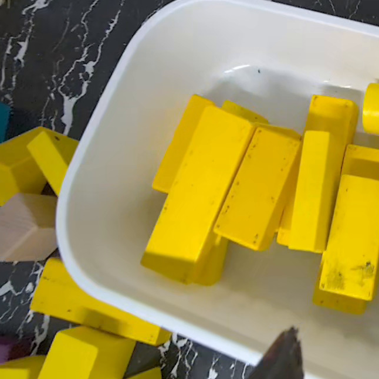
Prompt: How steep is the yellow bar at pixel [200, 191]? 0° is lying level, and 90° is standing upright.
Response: 8°

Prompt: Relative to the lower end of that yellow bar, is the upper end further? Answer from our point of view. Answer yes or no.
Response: no

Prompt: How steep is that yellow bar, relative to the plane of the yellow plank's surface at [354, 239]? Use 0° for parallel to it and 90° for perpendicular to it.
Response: 8°

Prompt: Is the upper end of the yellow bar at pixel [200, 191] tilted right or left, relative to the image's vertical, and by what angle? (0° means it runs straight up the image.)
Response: right by 20°

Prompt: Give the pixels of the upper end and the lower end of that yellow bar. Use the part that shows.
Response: [229, 112] and [169, 279]

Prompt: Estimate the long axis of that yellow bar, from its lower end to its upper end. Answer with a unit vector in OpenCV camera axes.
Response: x=0.30, y=-0.93, z=-0.21

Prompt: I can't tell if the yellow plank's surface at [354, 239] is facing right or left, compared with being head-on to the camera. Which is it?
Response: left

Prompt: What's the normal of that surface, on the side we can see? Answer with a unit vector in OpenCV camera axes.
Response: x=-0.56, y=-0.14, z=-0.82

